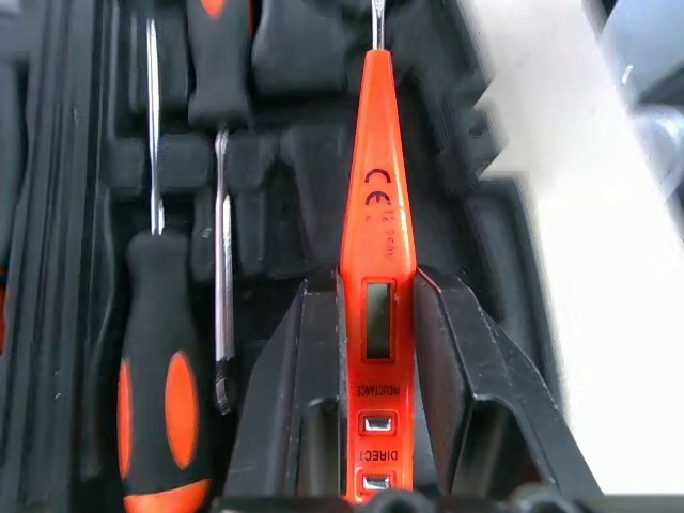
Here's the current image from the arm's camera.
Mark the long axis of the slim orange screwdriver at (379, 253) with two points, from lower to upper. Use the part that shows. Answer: (379, 502) and (377, 0)
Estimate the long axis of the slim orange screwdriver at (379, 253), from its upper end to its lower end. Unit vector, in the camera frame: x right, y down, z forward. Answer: [-0.01, 0.99, -0.13]
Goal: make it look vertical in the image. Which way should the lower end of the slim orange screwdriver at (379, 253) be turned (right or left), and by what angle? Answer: 0°.
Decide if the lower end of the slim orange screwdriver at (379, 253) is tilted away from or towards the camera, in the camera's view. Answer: Towards the camera.
